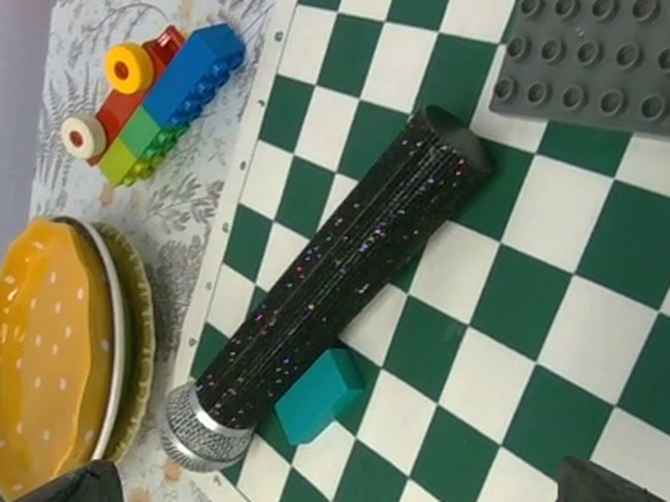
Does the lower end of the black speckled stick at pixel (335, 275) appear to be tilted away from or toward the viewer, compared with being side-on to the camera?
Away
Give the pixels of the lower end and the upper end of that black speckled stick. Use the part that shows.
(210, 417) and (465, 127)
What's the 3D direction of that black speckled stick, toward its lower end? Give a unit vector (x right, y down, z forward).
(-0.58, 0.67, 0.47)
